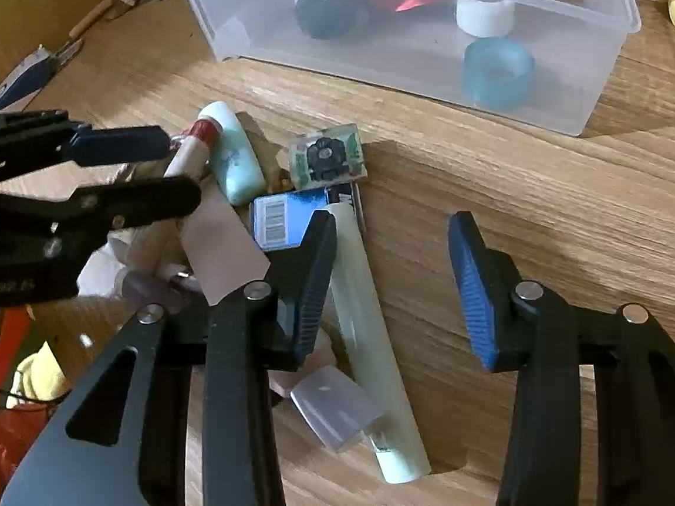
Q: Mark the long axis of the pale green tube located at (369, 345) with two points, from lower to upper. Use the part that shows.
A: (413, 480) and (333, 203)
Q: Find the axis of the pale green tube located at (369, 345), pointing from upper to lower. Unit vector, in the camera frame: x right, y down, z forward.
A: [0.20, 0.92, -0.34]
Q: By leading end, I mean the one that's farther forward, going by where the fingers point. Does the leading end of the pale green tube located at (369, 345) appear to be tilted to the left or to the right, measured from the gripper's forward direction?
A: left
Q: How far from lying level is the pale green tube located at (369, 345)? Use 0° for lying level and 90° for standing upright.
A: 5°
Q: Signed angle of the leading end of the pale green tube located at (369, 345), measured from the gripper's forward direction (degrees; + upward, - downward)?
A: 38
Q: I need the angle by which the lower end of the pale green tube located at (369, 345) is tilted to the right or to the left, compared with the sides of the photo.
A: right by 16°
